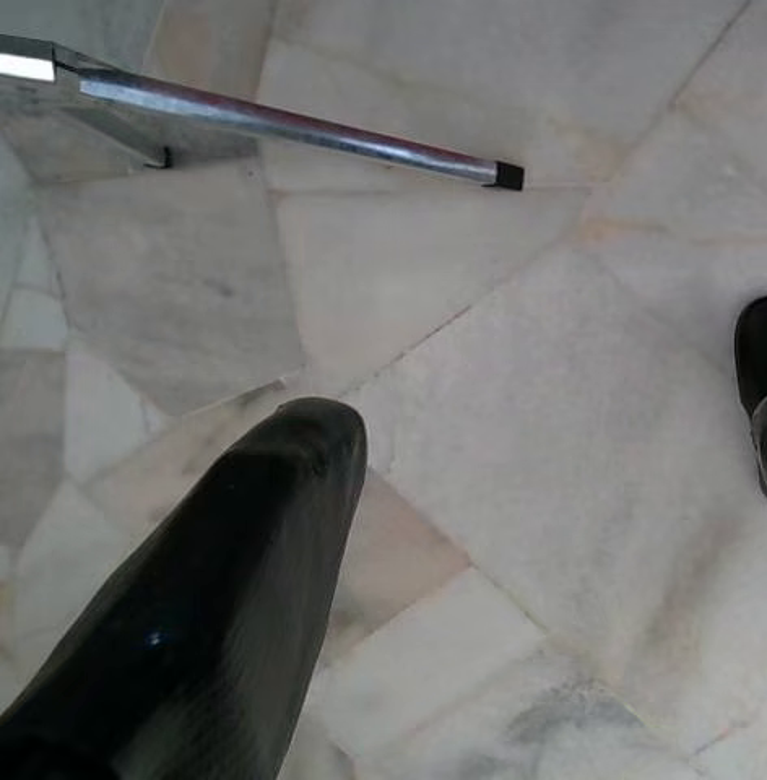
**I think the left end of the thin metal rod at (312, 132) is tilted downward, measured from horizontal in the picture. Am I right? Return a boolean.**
False

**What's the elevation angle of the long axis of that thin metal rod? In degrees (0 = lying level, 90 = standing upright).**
56 degrees

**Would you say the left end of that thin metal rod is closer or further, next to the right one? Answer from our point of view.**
Closer

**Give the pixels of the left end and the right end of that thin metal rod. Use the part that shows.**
(78, 78) and (501, 175)

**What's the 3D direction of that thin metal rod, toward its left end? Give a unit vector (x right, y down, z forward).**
x=-0.86, y=0.05, z=-0.52

